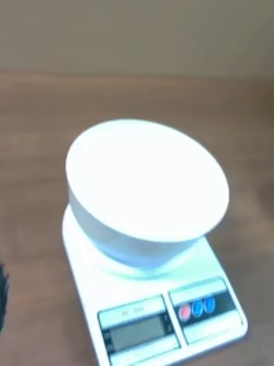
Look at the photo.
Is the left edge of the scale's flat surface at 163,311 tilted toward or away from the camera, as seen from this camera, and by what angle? Toward by 19 degrees
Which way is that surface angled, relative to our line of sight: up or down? Up
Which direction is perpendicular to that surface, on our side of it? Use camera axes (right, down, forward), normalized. x=0.26, y=-0.61, z=-0.75
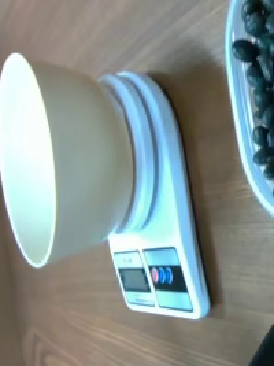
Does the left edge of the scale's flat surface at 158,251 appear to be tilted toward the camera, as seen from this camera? No
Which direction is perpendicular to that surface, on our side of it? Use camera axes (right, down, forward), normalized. x=-0.89, y=0.21, z=-0.40
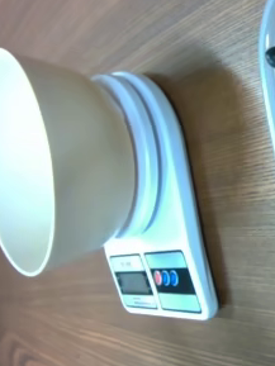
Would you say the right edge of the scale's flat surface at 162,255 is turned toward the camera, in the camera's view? Yes
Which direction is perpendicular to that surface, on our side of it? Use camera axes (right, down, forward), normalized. x=-0.87, y=0.21, z=-0.45
